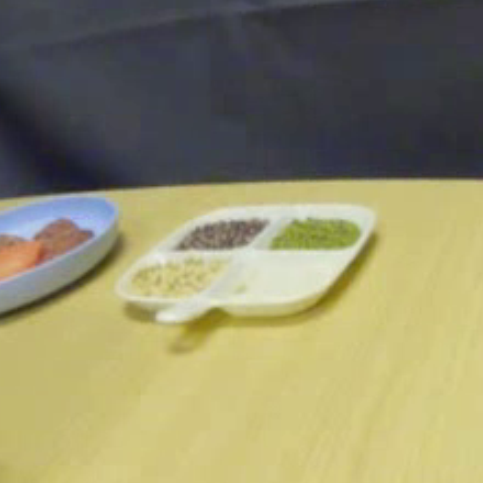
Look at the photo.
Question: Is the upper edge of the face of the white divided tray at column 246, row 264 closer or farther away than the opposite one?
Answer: farther away

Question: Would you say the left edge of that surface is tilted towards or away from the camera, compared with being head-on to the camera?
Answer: away

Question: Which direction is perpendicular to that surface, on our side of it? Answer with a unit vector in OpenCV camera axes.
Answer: x=-0.17, y=-0.91, z=-0.39

